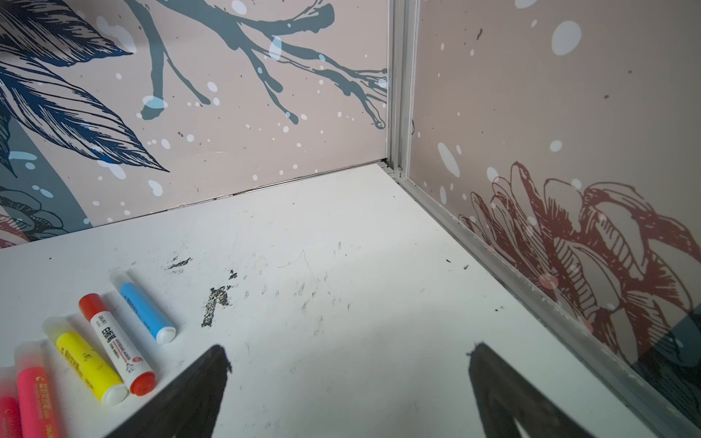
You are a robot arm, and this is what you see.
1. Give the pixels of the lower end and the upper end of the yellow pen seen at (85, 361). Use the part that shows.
(119, 402) and (50, 317)
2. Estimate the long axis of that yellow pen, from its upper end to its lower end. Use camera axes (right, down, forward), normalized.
[0.87, 0.23, -0.43]
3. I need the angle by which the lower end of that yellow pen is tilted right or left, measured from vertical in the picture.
39 degrees right
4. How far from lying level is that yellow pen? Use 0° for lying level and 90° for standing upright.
0 degrees
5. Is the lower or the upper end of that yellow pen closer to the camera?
The lower end
